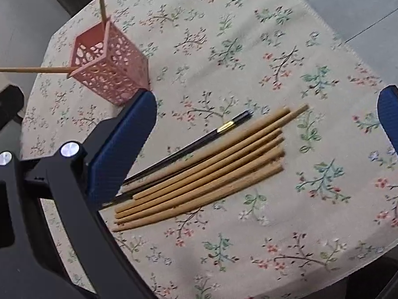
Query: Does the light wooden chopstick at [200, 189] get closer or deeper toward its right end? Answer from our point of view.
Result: Closer
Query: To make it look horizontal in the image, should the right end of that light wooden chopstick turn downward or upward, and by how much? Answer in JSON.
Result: {"turn": "down", "degrees": 22}
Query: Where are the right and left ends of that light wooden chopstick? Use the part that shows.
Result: [283, 149] and [114, 218]
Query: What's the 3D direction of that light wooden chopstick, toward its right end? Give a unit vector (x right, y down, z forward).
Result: x=0.83, y=-0.43, z=-0.35
